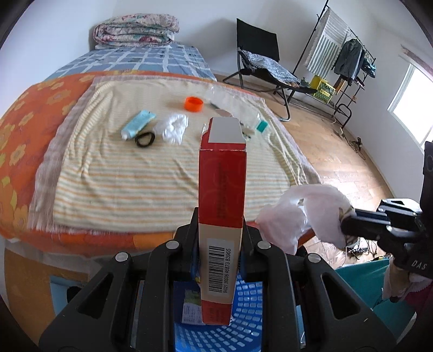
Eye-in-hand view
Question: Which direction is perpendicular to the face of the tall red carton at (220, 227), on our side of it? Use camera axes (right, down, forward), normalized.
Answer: [-0.16, 0.17, -0.97]

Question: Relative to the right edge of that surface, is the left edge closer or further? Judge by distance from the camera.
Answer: further

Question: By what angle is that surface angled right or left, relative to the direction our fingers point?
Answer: 10 deg left

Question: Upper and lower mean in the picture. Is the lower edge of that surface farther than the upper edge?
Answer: yes

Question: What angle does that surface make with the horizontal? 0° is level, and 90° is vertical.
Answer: 55 deg

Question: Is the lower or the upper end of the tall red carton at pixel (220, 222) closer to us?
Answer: upper

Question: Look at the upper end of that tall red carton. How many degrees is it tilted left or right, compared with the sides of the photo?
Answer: 2 deg right

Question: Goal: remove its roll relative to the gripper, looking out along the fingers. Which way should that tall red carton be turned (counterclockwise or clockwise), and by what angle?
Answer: turn it 1 deg counterclockwise

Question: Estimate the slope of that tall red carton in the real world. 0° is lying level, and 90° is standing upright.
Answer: 45 deg

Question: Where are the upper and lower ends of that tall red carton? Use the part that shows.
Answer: (223, 117) and (216, 324)

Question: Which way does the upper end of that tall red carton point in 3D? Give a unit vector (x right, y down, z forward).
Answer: [0.03, -0.99, -0.16]

